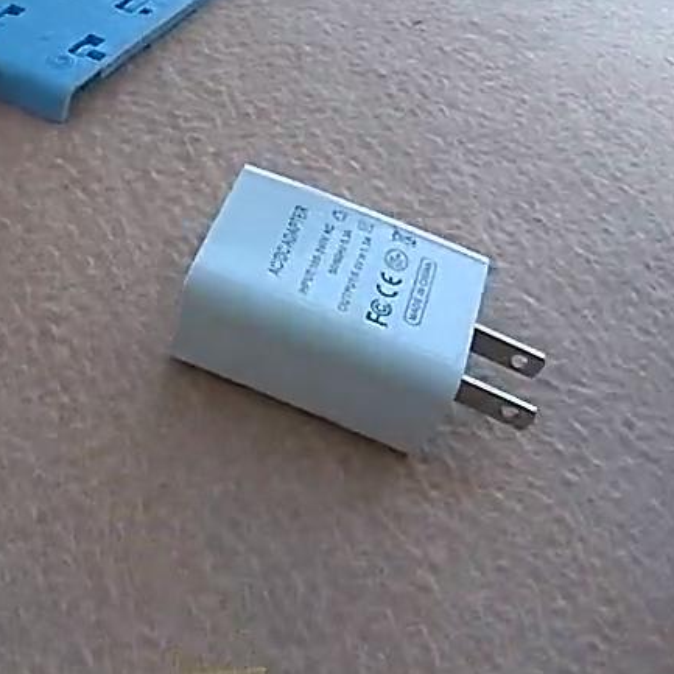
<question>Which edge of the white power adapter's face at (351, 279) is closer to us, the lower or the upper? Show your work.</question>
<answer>Normal (right, down, forward): x=0.27, y=-0.60, z=-0.75
Result: the lower edge</answer>
